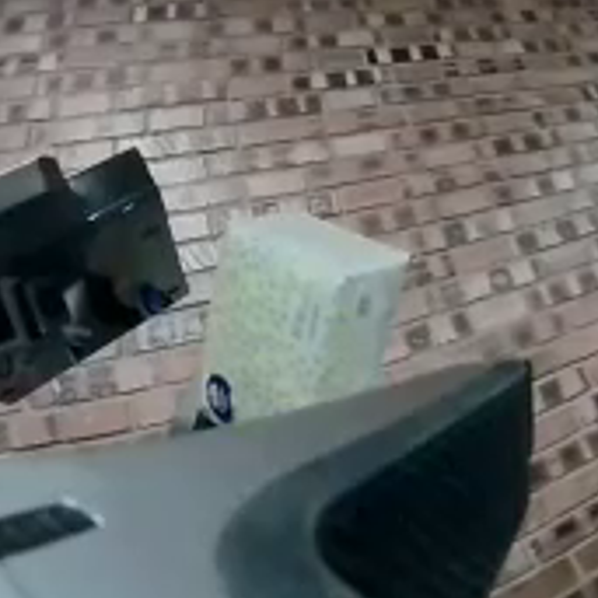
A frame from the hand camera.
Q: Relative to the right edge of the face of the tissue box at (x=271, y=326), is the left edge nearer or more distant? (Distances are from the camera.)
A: more distant
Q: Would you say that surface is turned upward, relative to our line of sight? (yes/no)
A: no
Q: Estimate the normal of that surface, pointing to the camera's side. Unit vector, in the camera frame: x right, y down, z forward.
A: [-0.67, 0.18, -0.72]
